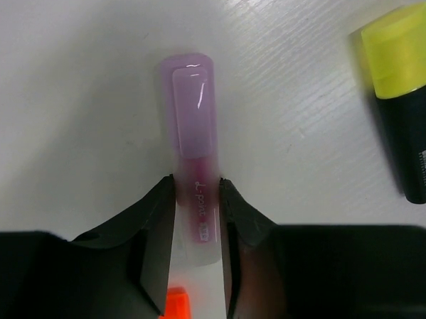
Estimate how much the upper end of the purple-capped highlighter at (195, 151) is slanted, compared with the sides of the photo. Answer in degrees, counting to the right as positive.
-5
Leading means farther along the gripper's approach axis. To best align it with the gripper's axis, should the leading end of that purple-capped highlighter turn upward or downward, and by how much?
Turn it 65° downward
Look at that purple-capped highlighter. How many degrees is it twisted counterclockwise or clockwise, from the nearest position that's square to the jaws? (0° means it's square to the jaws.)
3° counterclockwise
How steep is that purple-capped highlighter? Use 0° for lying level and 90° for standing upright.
0°
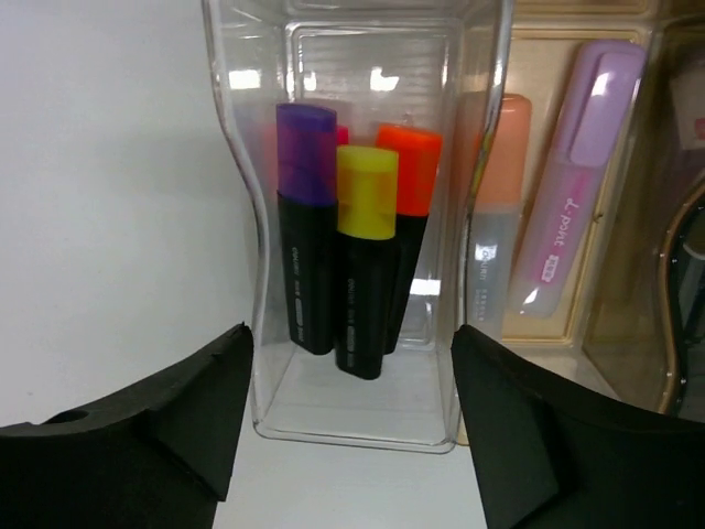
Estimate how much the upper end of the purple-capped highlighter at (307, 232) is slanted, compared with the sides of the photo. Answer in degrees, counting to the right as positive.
-1
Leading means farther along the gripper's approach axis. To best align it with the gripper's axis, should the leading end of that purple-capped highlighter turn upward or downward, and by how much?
Turn it 69° downward
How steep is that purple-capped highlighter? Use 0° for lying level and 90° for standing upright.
3°
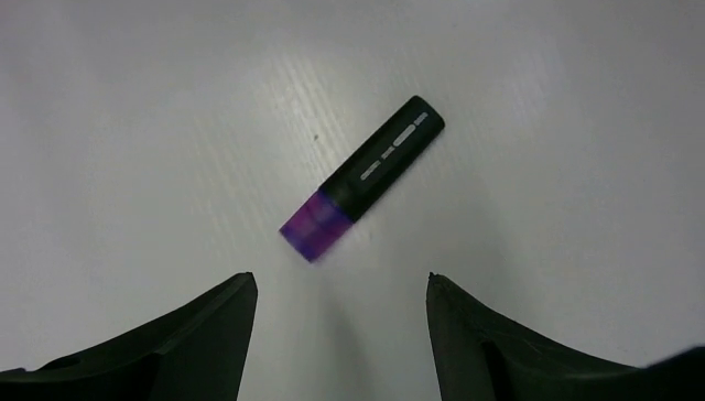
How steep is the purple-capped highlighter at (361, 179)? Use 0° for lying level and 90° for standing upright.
1°
